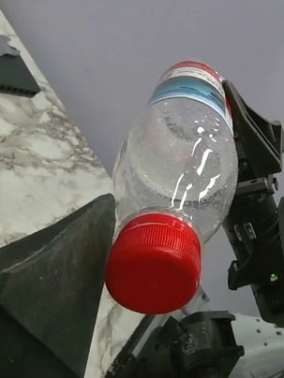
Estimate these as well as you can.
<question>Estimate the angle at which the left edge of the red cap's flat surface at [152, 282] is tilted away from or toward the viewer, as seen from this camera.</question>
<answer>Away by 6°.</answer>
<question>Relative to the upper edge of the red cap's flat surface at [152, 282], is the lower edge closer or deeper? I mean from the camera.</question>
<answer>Deeper.</answer>
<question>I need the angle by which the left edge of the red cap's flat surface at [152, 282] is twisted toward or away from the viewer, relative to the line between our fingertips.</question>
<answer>Toward by 3°.</answer>
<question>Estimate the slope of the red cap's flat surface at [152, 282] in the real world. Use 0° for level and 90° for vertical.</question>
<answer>88°.</answer>
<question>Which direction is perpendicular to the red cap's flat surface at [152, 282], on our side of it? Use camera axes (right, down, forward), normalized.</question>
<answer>x=-0.12, y=0.43, z=-0.90</answer>
